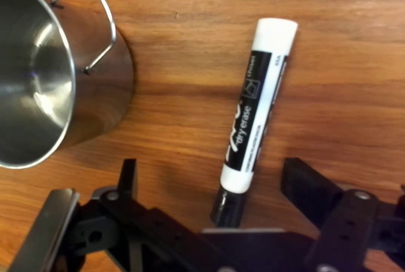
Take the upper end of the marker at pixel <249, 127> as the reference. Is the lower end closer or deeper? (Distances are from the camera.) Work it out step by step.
Ends: lower <222, 228>; upper <280, 18>
Axis, upper to lower (right, down, forward): [-0.21, 0.94, 0.27]
Result: deeper
